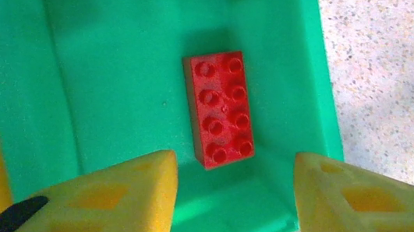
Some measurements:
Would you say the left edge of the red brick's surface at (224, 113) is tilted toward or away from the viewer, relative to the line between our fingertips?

toward the viewer

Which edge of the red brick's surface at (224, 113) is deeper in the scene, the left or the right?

the right edge

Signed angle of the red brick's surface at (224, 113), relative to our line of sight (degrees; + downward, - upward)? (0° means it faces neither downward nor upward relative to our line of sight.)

11

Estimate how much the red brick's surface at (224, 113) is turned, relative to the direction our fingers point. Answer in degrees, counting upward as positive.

26

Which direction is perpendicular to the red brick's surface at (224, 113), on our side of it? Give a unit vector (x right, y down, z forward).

[0.26, 0.20, -0.95]

